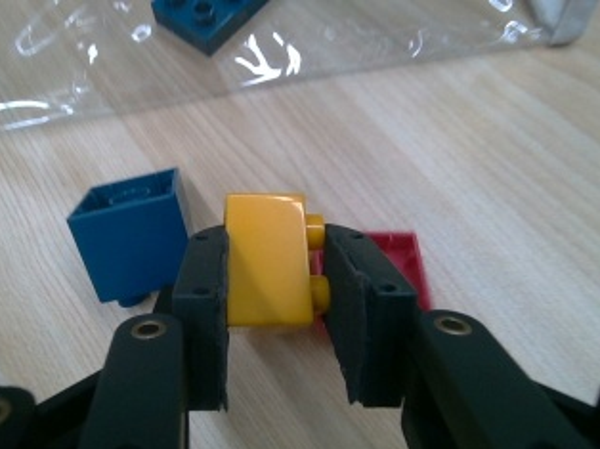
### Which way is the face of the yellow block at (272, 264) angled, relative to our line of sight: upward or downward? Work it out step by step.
Normal (right, down, forward): [0.11, -0.35, -0.93]
Result: upward

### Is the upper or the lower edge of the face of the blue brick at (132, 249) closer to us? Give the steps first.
Normal (right, down, forward): [0.25, 0.37, -0.89]
Result: the upper edge

